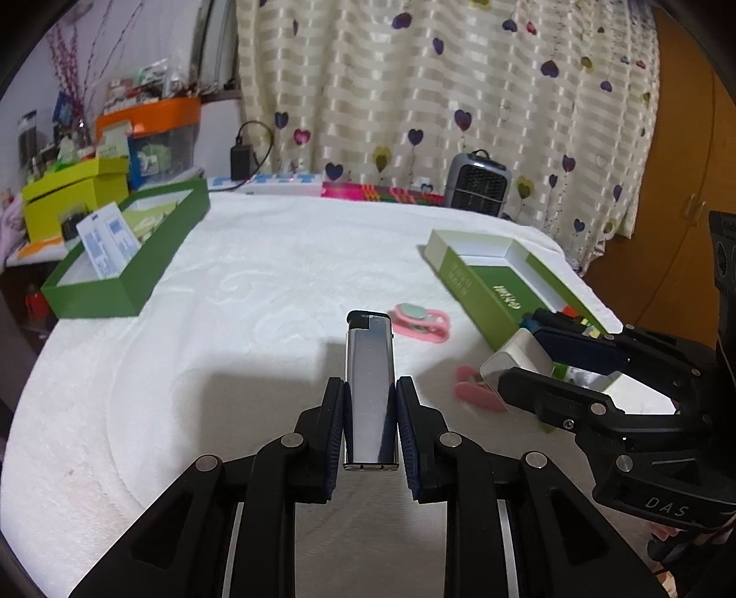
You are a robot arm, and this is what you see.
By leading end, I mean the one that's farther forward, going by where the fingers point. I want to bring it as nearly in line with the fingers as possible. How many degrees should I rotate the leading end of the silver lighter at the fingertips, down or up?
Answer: Turn it 32 deg down
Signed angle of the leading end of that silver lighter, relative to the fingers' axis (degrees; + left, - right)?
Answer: 0
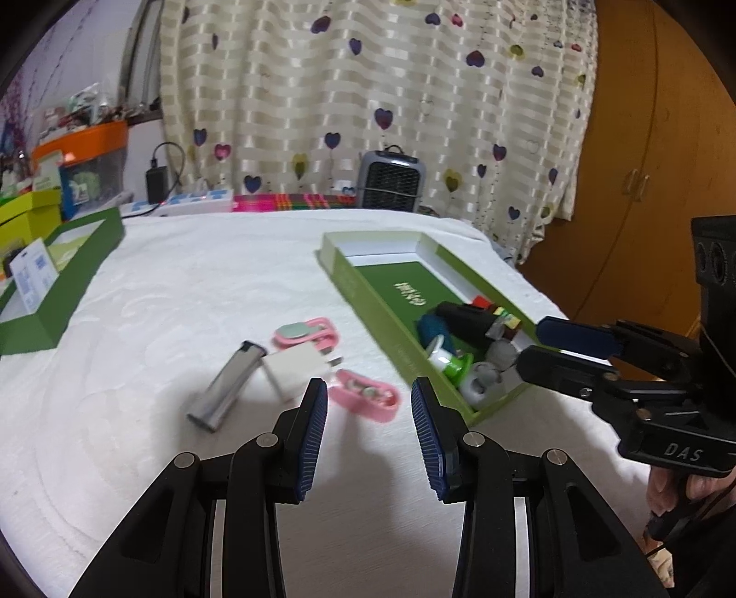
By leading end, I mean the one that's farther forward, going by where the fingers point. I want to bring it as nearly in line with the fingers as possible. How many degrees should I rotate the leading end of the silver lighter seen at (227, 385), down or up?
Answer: Turn it 22 deg down
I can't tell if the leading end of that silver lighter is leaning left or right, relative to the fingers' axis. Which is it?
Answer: Right
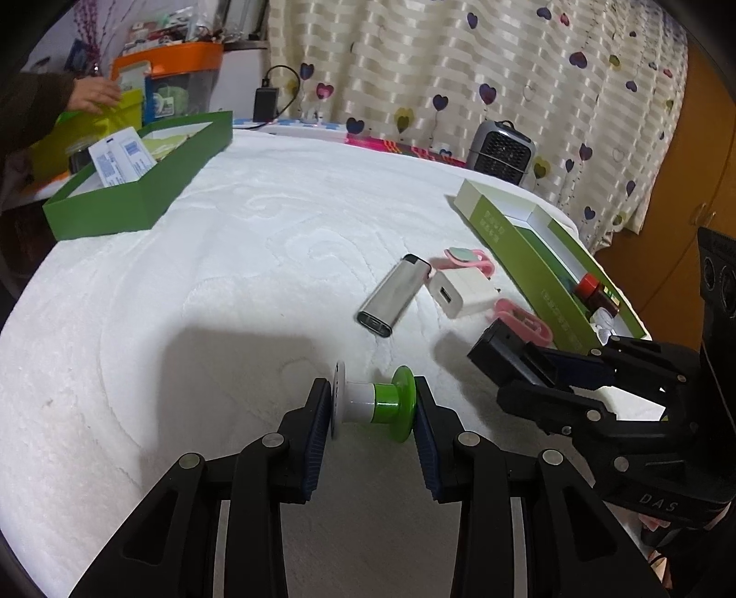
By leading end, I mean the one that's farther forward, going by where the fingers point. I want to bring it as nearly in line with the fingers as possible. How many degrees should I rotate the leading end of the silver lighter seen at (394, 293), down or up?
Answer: Turn it 26 deg down
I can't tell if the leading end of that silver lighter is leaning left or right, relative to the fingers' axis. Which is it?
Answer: Right
